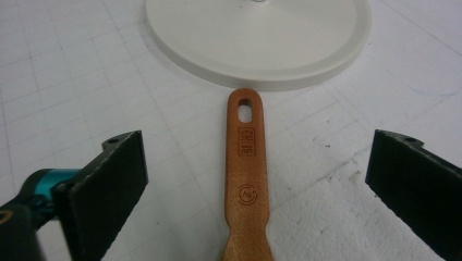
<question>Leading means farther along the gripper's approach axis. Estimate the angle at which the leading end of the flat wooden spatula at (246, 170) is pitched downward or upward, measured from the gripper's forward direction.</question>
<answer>Up by 41°.</answer>
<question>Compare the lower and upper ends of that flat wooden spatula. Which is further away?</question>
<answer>Upper.</answer>
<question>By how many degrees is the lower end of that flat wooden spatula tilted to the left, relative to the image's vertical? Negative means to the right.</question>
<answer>-2</answer>
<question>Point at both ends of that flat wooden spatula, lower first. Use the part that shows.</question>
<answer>(249, 260) and (243, 89)</answer>
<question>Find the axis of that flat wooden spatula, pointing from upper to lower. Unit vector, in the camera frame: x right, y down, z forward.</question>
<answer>[0.00, 0.86, -0.52]</answer>
